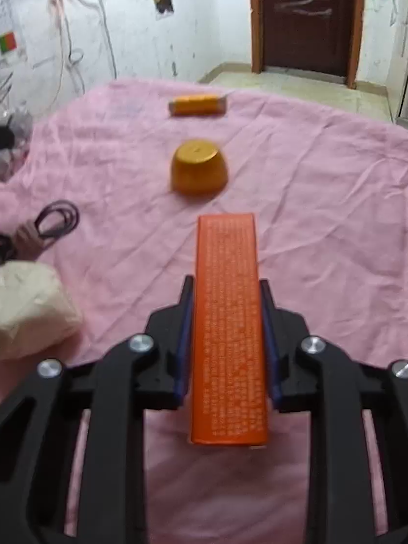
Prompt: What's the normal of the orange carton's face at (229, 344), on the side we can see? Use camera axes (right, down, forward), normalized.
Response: x=-0.11, y=-0.51, z=-0.85

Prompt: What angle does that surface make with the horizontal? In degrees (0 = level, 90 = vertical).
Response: 3 degrees

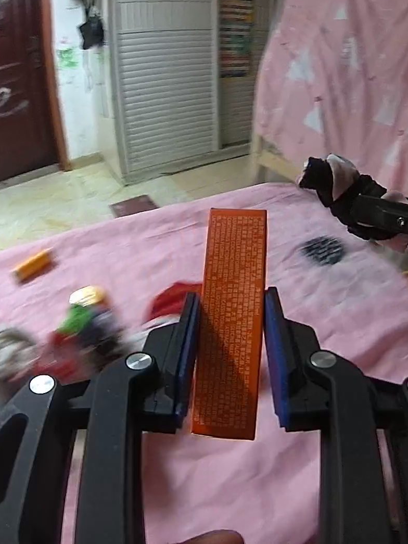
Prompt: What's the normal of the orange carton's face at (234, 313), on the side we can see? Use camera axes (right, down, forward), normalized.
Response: x=-0.18, y=-0.42, z=-0.89

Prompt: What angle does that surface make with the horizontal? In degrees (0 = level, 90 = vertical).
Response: 25 degrees

